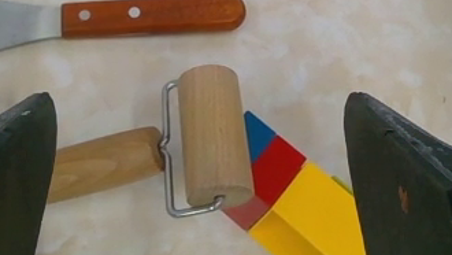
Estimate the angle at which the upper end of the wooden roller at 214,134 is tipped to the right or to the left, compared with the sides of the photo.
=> 6° left
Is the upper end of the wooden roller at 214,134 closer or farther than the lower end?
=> farther
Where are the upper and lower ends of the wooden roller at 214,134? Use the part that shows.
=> 207,65 and 222,206
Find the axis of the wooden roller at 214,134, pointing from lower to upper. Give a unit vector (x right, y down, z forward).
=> [-0.10, -0.89, 0.44]
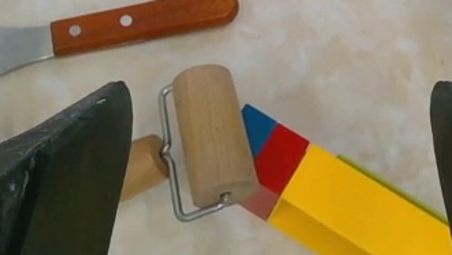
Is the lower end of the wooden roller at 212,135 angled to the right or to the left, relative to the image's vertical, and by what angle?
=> 14° right
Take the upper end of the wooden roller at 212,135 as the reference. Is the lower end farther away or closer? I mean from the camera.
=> closer
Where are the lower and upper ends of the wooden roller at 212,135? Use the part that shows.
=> 230,205 and 195,67
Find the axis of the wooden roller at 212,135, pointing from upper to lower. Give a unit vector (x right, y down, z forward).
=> [0.25, 0.88, -0.42]
